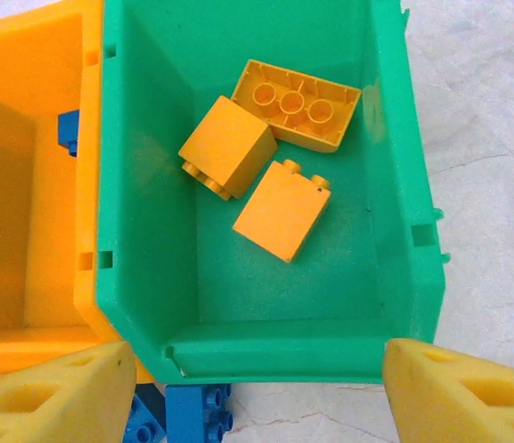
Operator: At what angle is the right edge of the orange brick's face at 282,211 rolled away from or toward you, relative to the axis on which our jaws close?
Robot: Toward by 10°
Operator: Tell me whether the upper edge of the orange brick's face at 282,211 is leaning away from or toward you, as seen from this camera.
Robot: Away
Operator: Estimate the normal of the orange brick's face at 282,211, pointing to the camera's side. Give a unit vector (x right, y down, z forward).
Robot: [-0.18, -0.14, -0.97]
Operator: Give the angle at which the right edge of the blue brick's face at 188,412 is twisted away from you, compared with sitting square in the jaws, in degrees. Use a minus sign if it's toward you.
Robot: -13
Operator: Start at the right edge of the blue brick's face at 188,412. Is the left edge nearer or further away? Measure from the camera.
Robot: Further away
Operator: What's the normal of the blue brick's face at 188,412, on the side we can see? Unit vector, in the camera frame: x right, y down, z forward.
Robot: [-0.22, -0.16, -0.96]
